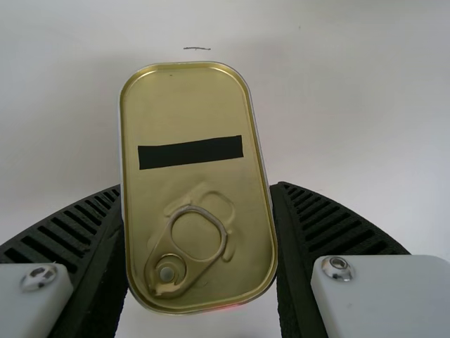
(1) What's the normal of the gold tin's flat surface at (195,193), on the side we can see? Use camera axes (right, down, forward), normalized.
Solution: [0.13, -0.17, -0.98]
